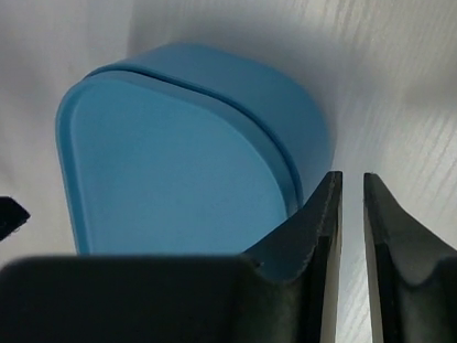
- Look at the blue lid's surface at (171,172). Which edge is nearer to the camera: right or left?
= the right edge
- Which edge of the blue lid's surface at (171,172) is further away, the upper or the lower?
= the lower edge
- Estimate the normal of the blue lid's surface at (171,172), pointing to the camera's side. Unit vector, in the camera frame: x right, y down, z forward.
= x=-0.51, y=0.51, z=-0.69
